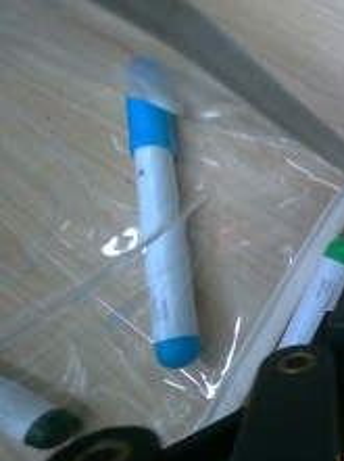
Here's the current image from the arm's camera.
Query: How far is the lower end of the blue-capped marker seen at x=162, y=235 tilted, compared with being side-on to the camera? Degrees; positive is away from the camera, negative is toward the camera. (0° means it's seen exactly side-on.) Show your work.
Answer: Ends: lower x=180, y=367; upper x=145, y=97
Axis, upper to lower (right, down, forward): x=0.10, y=0.92, z=-0.37
Result: -23
